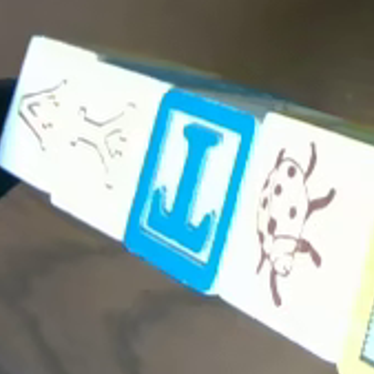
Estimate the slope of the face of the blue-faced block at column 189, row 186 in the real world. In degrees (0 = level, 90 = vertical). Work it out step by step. Normal (right, down, forward): x=-0.83, y=-0.07, z=-0.55
Up: x=-0.80, y=-0.07, z=-0.59
Result: 3 degrees.
